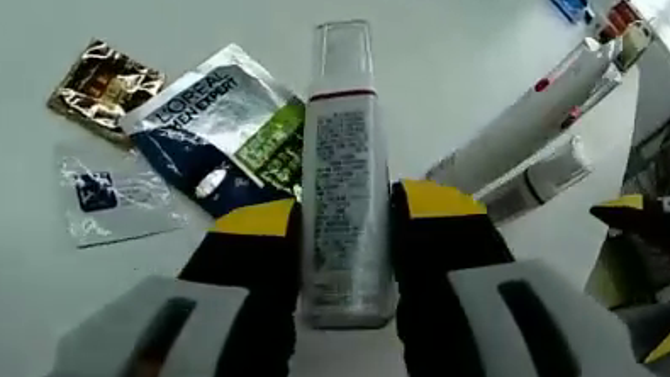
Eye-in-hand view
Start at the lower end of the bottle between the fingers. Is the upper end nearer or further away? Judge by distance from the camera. Further away.
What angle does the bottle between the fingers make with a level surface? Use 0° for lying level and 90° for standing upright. 3 degrees.
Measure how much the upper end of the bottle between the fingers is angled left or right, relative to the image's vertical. Left by 1 degree.
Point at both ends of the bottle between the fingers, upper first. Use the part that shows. (343, 21) and (346, 328)
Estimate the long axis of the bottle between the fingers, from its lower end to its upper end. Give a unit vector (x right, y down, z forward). [0.01, -0.94, 0.35]
